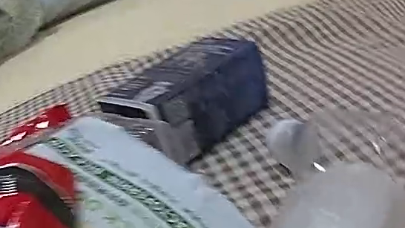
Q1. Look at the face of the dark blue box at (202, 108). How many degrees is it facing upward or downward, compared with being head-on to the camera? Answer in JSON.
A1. {"direction": "up", "degrees": 10}

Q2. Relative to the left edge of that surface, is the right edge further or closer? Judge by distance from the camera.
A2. further

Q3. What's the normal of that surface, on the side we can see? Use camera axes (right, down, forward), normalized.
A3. [0.67, -0.12, -0.73]

